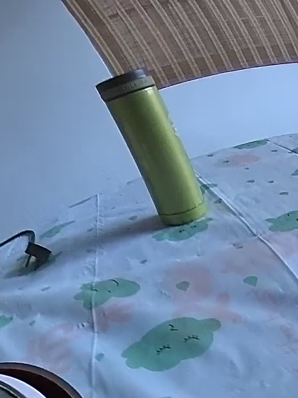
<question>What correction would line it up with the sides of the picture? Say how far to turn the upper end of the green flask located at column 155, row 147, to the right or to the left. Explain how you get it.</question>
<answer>Ends: upper column 116, row 76; lower column 188, row 222
Result: Turn it 26 degrees to the right.</answer>
